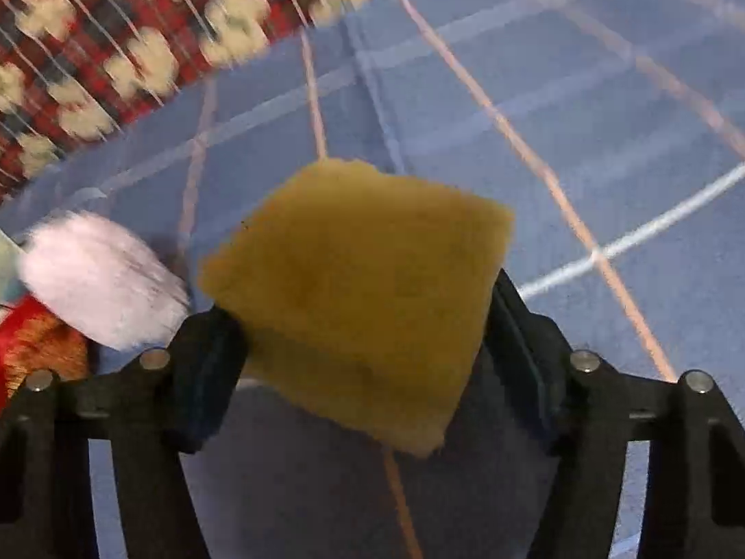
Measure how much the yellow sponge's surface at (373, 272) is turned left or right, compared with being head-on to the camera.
left by 5°

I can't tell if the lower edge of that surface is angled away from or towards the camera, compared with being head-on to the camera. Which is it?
towards

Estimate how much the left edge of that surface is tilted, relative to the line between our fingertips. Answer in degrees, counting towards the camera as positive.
-6

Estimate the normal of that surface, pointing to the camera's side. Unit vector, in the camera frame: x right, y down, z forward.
(-0.08, -0.47, -0.88)

